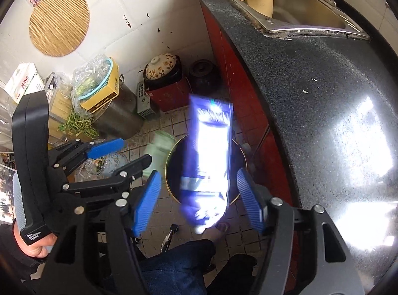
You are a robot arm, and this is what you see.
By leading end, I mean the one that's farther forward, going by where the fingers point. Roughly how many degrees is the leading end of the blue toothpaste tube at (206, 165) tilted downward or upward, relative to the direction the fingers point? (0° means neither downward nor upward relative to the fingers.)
63° up.

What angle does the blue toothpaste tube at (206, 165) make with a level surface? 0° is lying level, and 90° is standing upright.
5°.

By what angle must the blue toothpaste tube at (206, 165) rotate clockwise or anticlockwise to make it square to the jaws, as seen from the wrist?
Turn it 6° anticlockwise.

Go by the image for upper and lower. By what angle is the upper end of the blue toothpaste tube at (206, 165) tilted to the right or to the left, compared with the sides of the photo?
5° right.

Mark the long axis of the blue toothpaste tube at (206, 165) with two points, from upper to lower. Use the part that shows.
(211, 96) and (200, 233)

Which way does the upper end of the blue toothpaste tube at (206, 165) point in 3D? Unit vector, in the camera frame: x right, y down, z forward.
(0.09, -0.99, 0.14)

